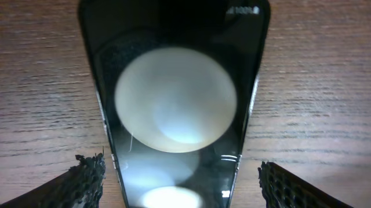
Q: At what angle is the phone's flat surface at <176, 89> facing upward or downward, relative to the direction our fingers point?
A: 1 degree downward.
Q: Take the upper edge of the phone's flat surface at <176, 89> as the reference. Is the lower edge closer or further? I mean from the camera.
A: Further.
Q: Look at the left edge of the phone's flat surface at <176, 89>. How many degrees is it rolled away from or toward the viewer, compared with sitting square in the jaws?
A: 1 degree toward the viewer.
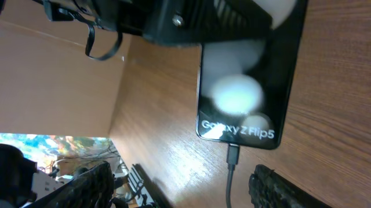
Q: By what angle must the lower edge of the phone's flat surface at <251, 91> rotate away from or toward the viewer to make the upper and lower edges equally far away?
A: Turn it 7 degrees toward the viewer.
